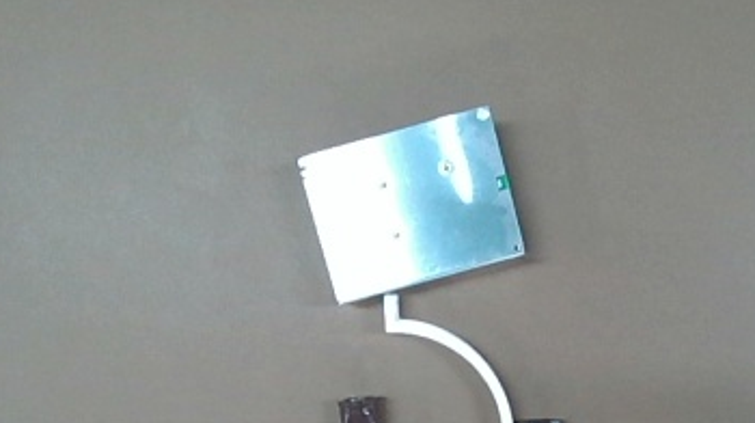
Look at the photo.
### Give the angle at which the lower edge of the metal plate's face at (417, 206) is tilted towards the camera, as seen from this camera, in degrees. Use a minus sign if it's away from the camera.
5

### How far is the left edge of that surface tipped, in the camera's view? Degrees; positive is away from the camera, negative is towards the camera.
3

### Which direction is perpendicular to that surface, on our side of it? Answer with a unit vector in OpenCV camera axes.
(-0.11, -0.08, -0.99)

